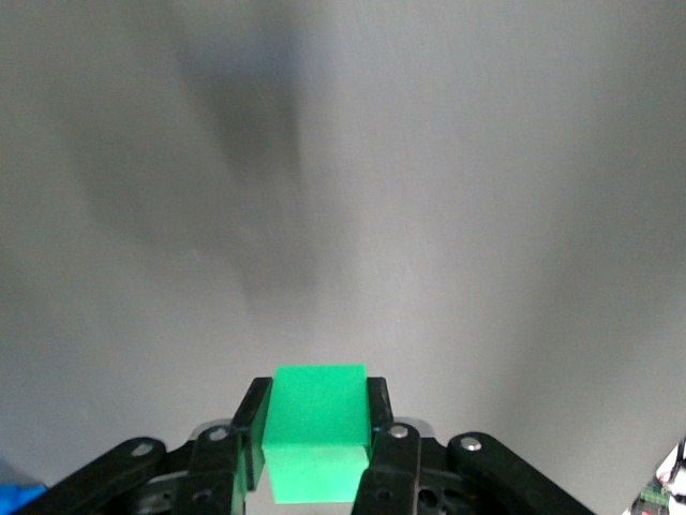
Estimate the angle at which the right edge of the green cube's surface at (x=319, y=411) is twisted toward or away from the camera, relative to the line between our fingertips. 0 deg
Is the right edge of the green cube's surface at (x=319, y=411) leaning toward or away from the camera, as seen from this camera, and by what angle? Toward by 4 deg
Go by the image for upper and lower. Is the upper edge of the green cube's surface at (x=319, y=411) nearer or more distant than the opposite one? More distant
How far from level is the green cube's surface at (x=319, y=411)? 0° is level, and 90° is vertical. 87 deg
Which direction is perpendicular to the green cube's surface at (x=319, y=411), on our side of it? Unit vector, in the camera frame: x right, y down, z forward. x=-0.02, y=-0.85, z=-0.52
